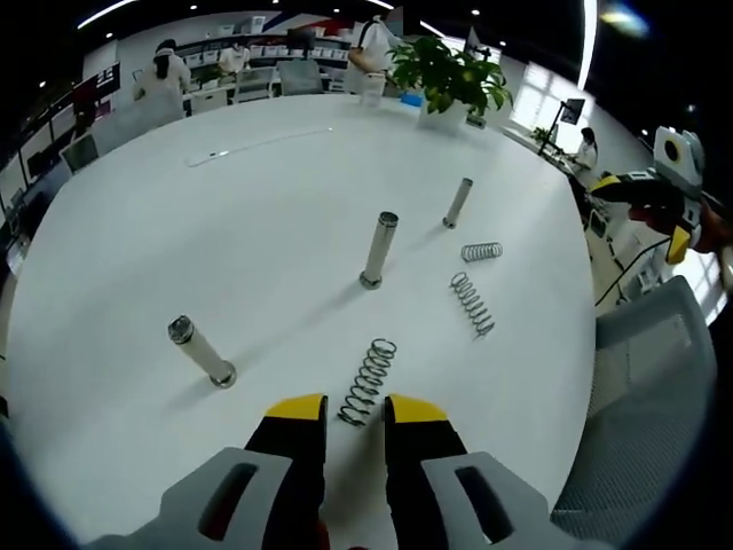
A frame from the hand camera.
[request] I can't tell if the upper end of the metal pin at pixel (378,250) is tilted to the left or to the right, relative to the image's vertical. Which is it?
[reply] Right.
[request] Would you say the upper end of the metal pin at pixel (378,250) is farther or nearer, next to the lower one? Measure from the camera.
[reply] Nearer.
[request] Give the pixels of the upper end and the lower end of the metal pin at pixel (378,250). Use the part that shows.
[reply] (390,212) and (367,288)
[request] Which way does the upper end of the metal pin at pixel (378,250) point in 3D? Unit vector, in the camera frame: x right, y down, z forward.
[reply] (0.19, -0.65, -0.74)
